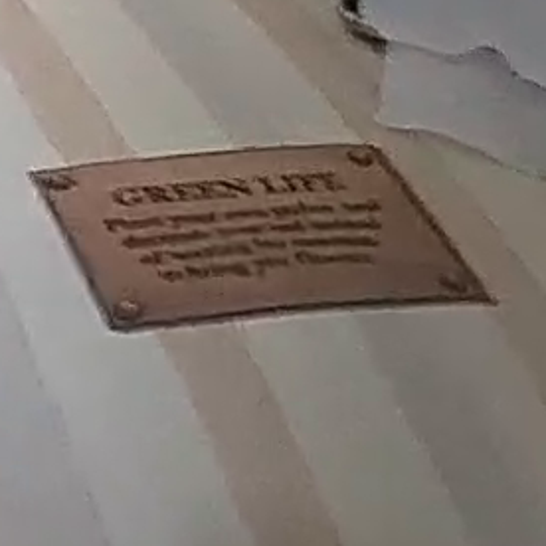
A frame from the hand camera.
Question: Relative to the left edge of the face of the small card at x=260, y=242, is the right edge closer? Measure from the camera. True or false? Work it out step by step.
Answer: Normal (right, down, forward): x=0.12, y=-0.76, z=-0.64
Result: false

